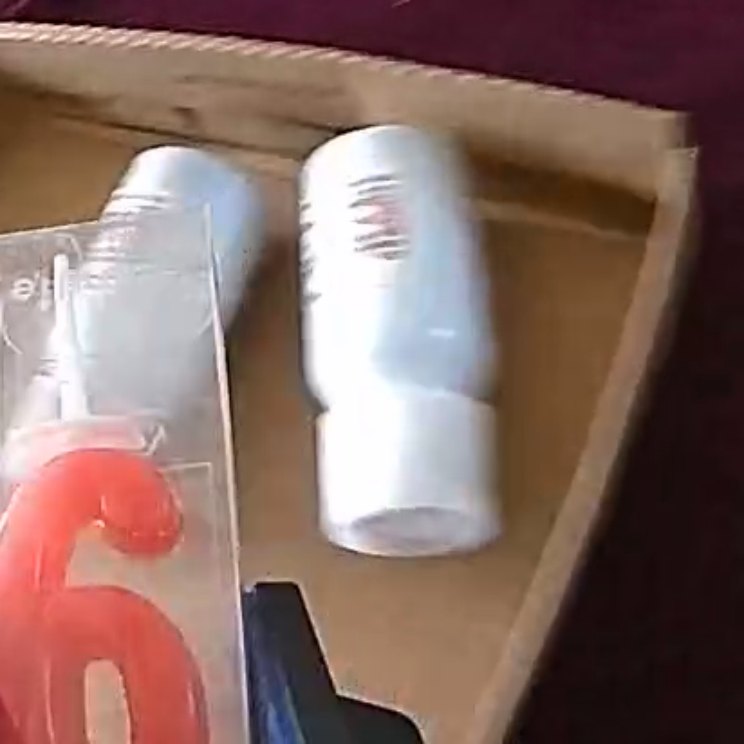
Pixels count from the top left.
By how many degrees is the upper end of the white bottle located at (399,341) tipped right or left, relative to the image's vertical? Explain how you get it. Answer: Ends: upper (380,126); lower (411,556)
Result: 4 degrees left
